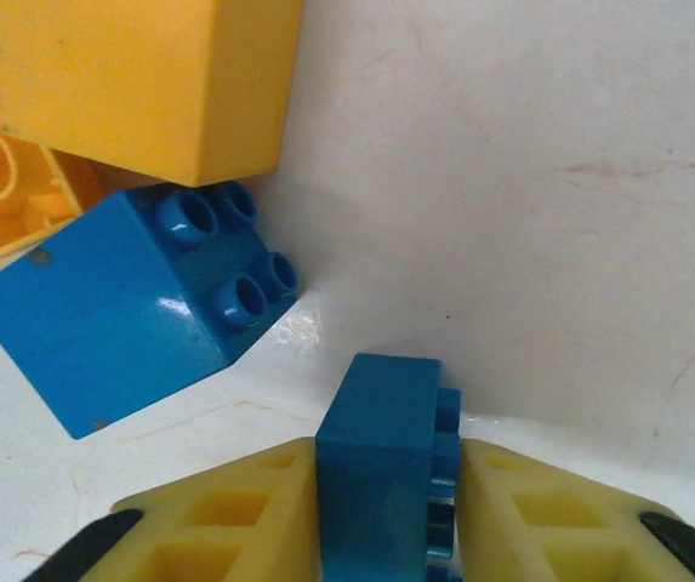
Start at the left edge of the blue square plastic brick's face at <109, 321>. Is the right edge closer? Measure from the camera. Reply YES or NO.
YES
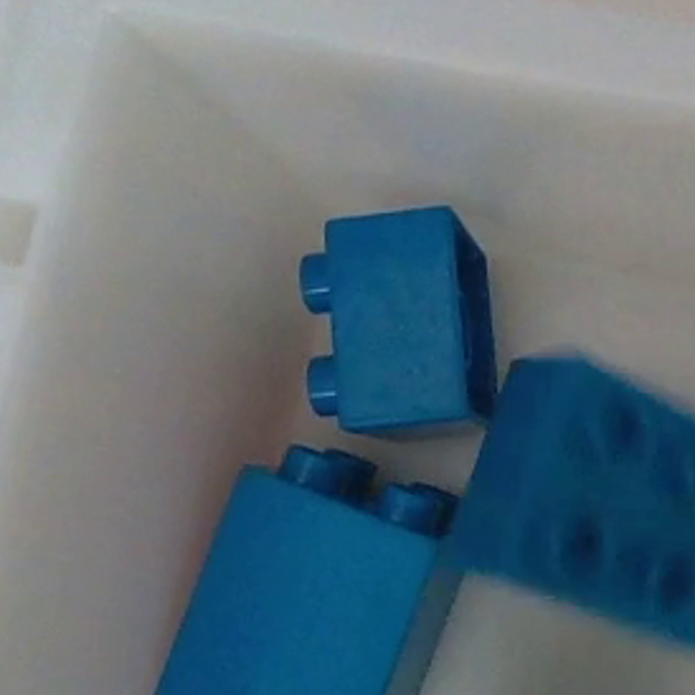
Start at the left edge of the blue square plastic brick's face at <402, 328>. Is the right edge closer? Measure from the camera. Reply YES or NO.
YES
